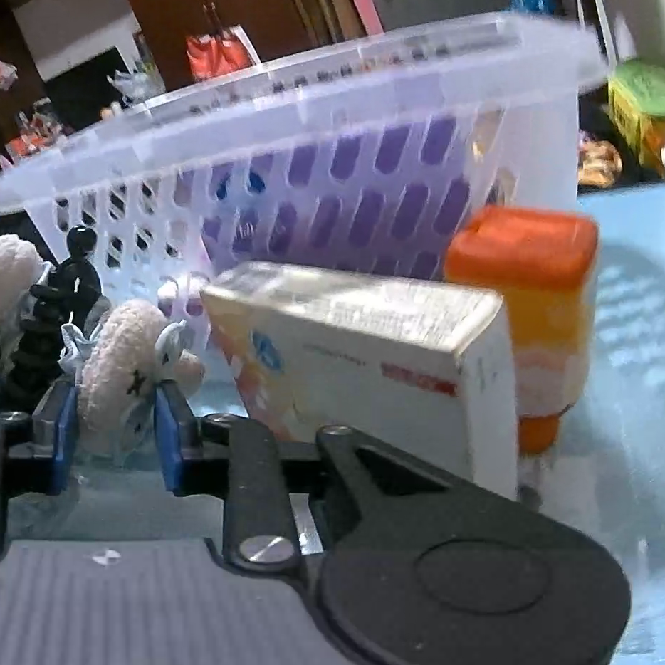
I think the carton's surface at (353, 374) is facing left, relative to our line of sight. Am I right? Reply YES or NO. YES
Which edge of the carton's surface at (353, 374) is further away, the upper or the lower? the lower edge
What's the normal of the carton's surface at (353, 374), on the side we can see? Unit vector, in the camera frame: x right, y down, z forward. [-0.68, 0.46, -0.57]
